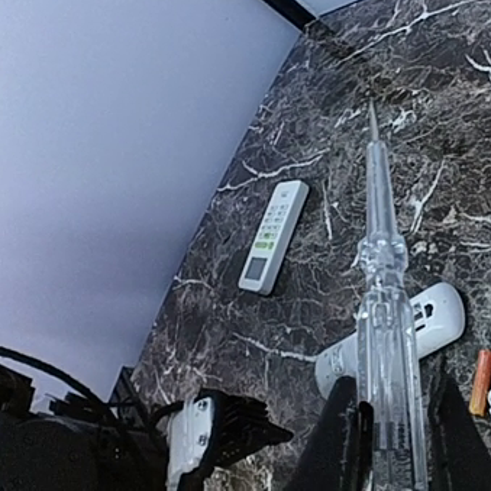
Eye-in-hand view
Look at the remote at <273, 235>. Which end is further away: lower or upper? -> The upper end.
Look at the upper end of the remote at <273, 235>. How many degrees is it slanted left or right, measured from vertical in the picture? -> Right by 22°.
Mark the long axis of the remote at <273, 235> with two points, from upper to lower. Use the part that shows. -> <296, 179> and <251, 292>
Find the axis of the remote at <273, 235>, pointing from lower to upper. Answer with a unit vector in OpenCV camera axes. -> x=0.38, y=-0.91, z=0.16
